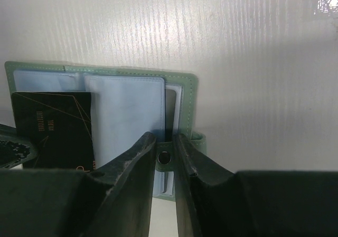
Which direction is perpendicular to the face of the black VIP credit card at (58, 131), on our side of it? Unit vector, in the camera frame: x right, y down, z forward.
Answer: [0.28, 0.31, -0.91]
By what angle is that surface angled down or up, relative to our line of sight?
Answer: 22 degrees down
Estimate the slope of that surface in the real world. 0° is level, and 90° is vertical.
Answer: 27 degrees
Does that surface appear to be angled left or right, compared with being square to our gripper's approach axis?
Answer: Right
